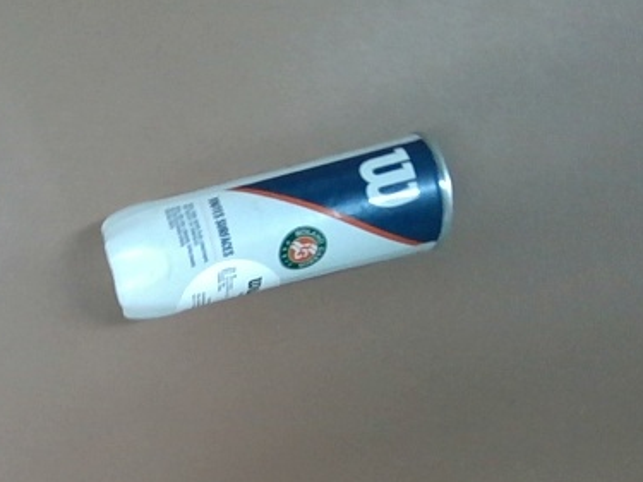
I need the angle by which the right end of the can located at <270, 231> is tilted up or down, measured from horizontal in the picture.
17 degrees up

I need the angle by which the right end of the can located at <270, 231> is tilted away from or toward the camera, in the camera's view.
12 degrees away from the camera

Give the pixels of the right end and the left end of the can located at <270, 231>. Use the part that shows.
<449, 177> and <112, 278>

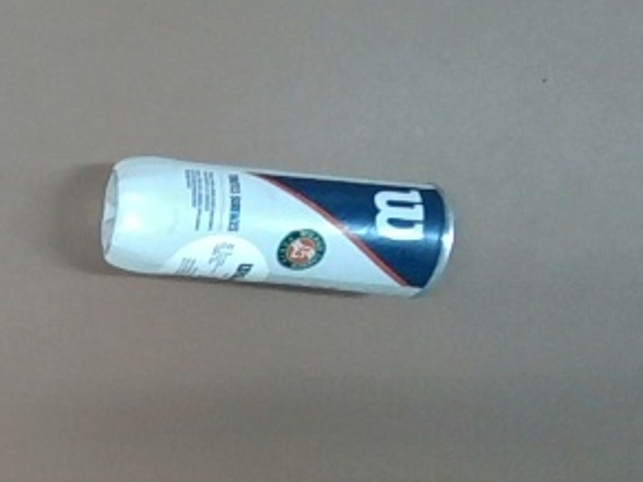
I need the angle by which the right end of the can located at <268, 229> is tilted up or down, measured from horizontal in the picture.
7 degrees down

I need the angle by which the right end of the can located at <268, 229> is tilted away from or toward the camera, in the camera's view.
18 degrees away from the camera

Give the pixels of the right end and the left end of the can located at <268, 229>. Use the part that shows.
<451, 250> and <104, 211>

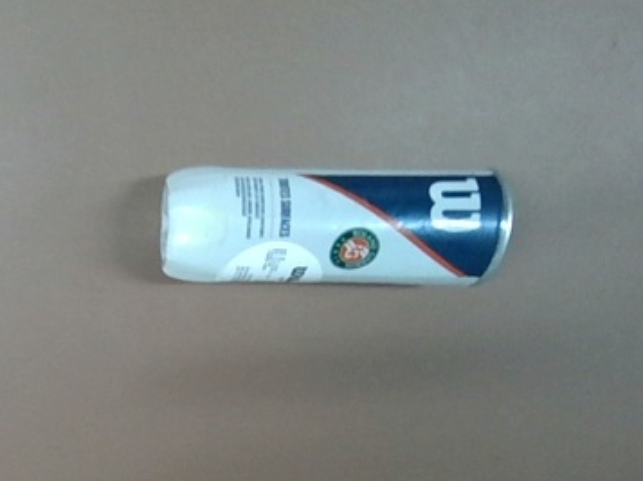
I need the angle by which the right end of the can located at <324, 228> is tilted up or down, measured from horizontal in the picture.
1 degree down

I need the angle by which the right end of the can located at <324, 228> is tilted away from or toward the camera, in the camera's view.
16 degrees away from the camera

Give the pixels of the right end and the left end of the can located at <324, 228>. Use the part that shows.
<511, 229> and <161, 226>

